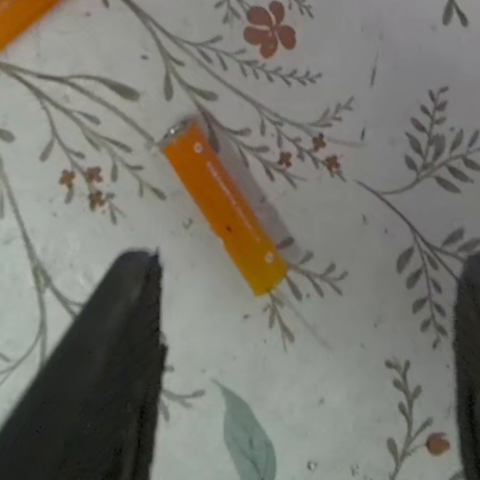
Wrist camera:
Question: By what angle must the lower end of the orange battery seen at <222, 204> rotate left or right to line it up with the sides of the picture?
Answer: Turn it left by 32°.

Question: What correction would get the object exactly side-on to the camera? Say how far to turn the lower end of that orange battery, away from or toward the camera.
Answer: Turn it toward the camera by 16°.

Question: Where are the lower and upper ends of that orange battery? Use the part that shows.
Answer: <274, 286> and <174, 127>

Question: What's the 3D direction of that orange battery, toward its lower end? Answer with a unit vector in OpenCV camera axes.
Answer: x=0.57, y=0.76, z=0.31

